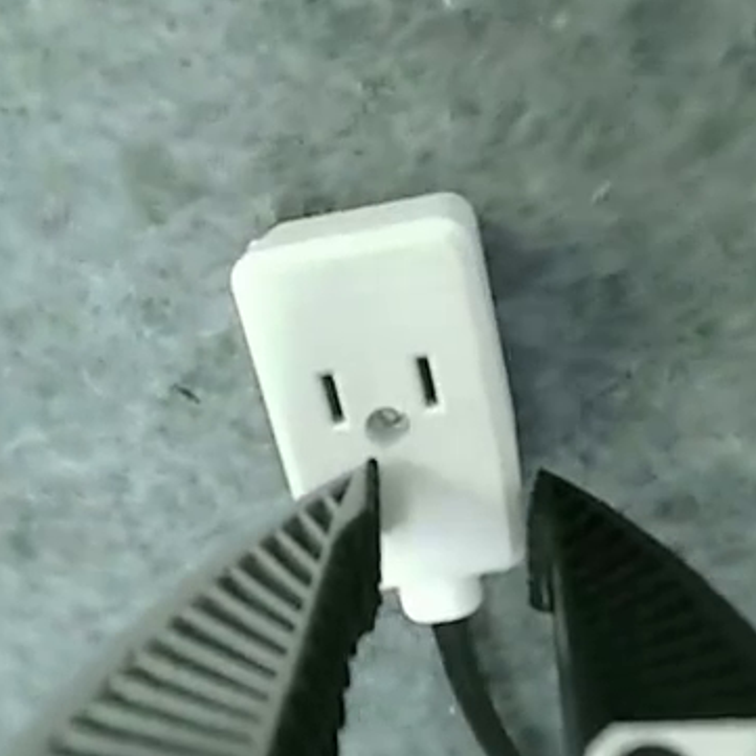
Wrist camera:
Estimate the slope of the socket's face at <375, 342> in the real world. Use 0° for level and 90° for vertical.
5 deg.
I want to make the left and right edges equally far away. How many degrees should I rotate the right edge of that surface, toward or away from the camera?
Turn it away from the camera by 8 deg.
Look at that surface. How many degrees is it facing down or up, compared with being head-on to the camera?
Down by 24 deg.
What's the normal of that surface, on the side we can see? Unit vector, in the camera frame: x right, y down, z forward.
(-0.12, 0.43, -0.89)
